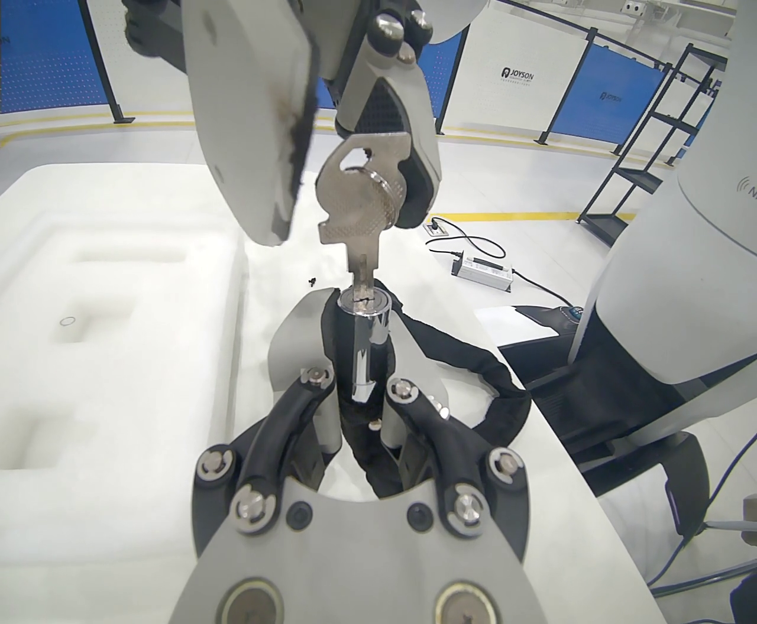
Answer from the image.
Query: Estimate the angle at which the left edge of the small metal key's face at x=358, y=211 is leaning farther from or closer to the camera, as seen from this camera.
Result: 4° closer
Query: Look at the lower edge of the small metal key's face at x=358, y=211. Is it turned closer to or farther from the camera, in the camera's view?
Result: farther
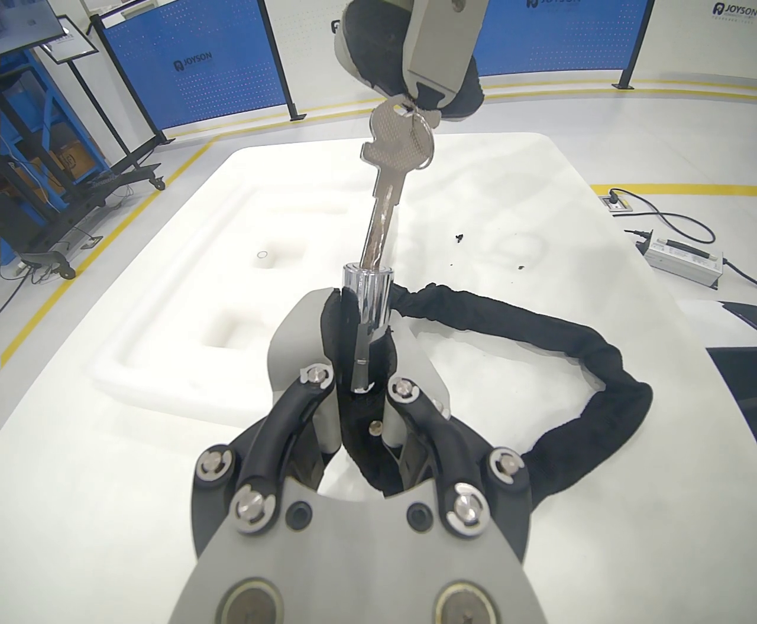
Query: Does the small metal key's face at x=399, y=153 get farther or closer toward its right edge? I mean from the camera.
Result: farther
